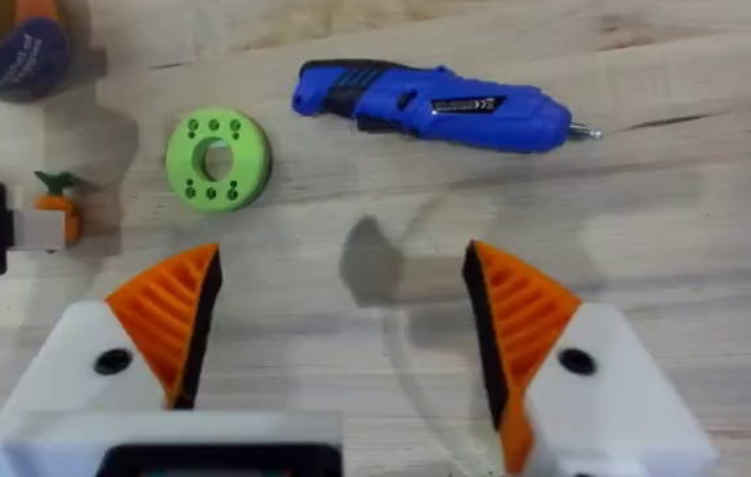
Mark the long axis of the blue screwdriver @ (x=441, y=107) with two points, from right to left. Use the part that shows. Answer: (x=601, y=136) and (x=295, y=81)
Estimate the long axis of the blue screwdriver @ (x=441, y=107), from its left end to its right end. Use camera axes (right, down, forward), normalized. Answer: [0.96, 0.24, -0.15]
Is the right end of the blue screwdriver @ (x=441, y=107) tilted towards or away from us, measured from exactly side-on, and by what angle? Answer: Towards us by 5 degrees.
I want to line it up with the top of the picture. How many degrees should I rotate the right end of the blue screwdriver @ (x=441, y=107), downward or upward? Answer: Turn it upward by 10 degrees.
